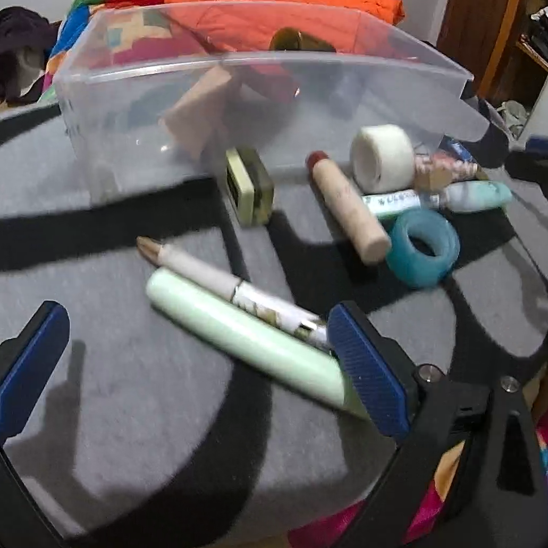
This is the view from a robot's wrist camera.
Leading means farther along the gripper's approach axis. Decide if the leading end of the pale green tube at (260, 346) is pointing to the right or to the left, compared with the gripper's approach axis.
To the left.
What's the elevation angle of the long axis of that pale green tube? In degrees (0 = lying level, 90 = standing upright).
1°.
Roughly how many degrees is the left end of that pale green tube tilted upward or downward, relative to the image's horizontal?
30° upward.
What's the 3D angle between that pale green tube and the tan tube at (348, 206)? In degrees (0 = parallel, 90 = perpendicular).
52°.
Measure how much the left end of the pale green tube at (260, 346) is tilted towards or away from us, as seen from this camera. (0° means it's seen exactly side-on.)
6° away from us.
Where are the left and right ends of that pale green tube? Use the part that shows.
(150, 277) and (374, 405)
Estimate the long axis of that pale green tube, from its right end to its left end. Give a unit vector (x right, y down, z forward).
x=-0.87, y=-0.46, z=0.16
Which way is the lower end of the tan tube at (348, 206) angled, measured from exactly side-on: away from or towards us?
Towards us.
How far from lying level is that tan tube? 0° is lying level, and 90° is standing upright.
11°.
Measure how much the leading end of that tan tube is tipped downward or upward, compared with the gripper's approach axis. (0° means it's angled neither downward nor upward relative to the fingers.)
21° upward.
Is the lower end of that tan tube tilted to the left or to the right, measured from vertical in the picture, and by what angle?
33° to the right.
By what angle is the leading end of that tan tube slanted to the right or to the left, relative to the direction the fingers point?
1° to the left.
